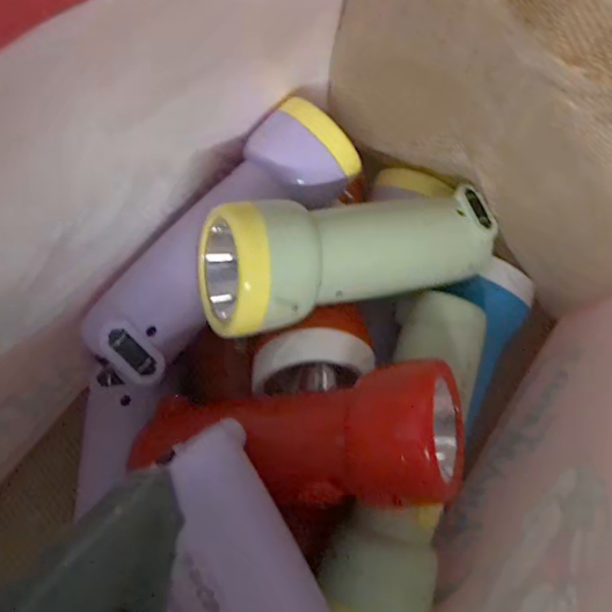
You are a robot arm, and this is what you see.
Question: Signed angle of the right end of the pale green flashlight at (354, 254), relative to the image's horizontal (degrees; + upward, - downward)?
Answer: 10

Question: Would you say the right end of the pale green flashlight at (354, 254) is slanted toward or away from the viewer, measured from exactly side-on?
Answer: away

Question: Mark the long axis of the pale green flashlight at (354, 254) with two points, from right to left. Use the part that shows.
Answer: (496, 230) and (200, 282)

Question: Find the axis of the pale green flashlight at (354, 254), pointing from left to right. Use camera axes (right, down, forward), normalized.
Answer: (0.87, -0.14, 0.48)

